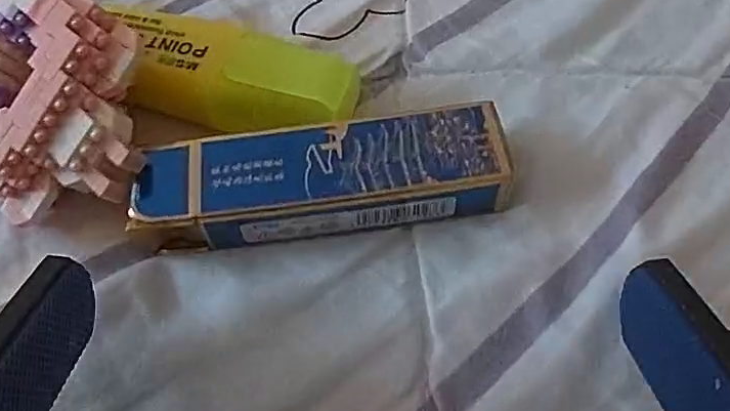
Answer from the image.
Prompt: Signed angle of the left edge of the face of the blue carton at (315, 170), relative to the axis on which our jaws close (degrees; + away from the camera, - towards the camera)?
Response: 2

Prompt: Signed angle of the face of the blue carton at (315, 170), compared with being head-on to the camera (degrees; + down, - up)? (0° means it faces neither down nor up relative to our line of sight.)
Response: -29

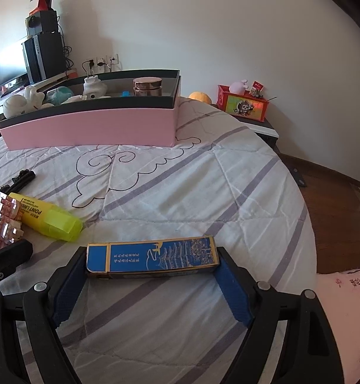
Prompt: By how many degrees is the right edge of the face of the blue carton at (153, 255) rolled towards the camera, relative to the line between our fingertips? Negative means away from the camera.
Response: 3

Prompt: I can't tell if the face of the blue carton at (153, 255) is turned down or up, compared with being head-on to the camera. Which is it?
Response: Up

